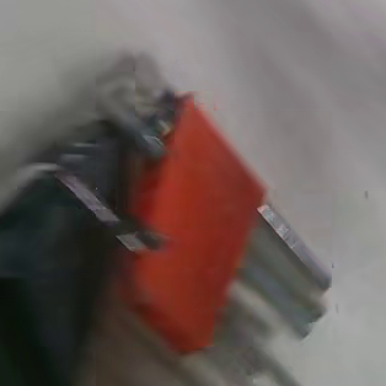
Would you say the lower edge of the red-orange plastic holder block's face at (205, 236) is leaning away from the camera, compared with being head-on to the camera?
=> nope
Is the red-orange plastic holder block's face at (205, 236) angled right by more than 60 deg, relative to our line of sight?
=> nope
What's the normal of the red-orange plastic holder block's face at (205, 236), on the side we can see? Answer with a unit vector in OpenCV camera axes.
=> (0.72, -0.28, -0.64)
